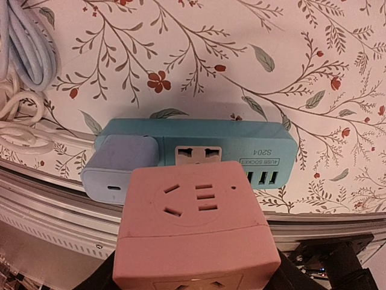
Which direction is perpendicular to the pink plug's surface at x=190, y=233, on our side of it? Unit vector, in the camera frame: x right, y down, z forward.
[-0.02, -0.84, -0.55]
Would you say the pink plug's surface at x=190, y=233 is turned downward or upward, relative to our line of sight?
up
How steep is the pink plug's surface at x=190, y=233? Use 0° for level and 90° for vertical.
86°
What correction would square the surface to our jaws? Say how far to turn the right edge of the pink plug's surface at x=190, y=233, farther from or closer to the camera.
0°
